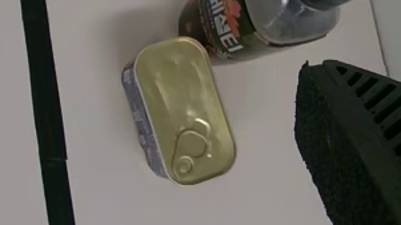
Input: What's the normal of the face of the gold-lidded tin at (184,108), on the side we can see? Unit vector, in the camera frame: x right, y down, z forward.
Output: x=0.34, y=-0.03, z=-0.94
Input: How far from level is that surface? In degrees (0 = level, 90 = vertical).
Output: 4°.
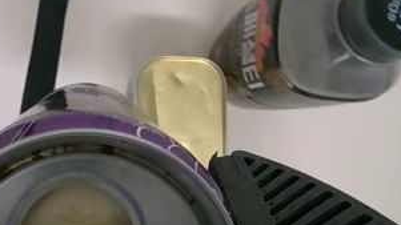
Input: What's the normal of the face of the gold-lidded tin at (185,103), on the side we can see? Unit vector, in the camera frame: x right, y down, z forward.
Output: x=0.23, y=-0.05, z=-0.97
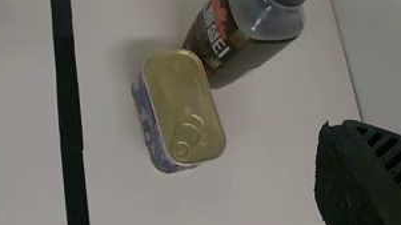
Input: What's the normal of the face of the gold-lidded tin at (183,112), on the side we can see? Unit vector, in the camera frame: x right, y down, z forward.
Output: x=0.30, y=-0.29, z=-0.91
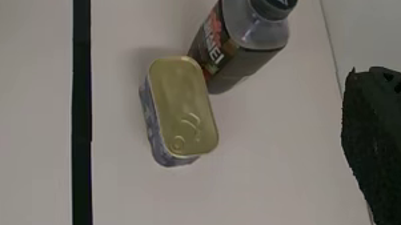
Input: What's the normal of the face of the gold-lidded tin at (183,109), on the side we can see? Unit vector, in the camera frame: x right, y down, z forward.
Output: x=0.28, y=-0.32, z=-0.90
